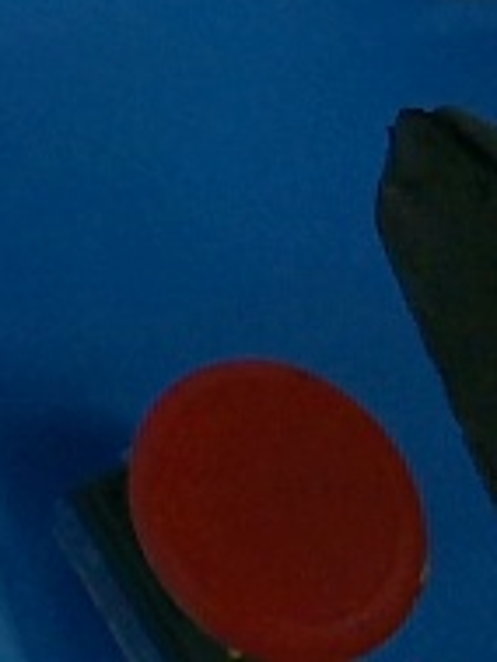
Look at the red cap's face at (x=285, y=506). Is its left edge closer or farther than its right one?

Closer

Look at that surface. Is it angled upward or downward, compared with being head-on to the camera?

Upward

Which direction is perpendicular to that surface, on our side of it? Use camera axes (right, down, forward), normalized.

[0.25, -0.33, -0.91]

